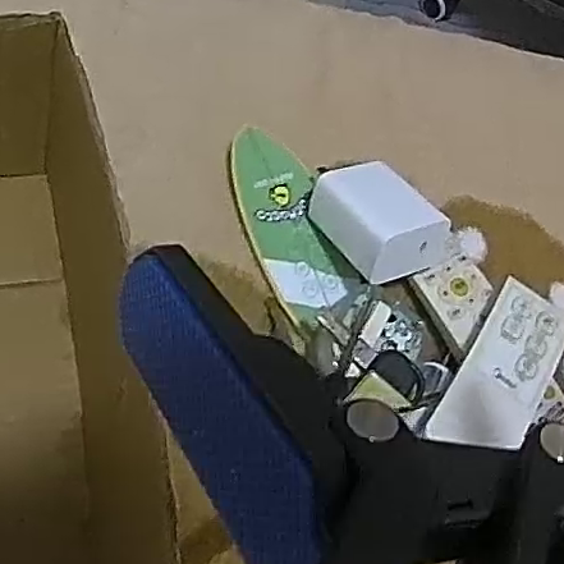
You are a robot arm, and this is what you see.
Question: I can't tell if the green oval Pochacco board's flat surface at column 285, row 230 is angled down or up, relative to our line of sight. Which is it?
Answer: Up.

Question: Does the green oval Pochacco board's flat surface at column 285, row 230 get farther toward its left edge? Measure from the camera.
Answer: No.

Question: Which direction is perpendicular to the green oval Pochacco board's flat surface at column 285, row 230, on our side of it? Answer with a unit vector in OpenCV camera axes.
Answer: [0.31, -0.46, -0.83]

